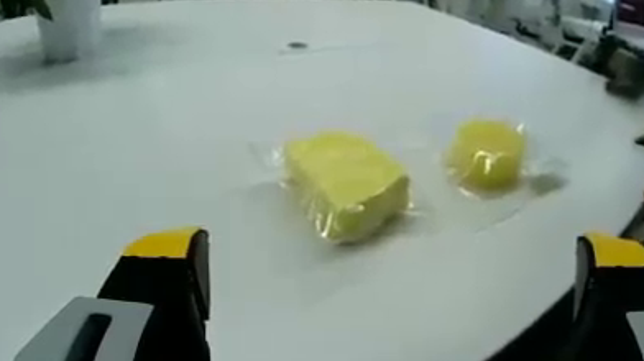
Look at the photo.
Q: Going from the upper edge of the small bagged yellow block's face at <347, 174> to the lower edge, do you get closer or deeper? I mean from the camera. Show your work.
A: Normal (right, down, forward): x=0.06, y=-0.76, z=-0.65
Result: closer
